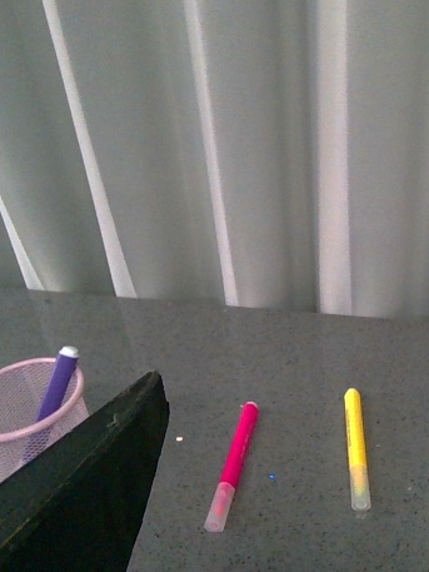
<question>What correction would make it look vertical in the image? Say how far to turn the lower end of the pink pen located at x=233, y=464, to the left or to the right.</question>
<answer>turn it to the right by 18°</answer>
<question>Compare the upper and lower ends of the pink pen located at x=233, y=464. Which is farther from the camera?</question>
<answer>the upper end</answer>
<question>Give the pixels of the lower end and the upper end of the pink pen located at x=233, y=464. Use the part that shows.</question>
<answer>x=212, y=532 and x=253, y=402</answer>
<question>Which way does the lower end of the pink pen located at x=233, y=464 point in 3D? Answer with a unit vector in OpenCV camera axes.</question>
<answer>[-0.29, 0.51, -0.81]</answer>
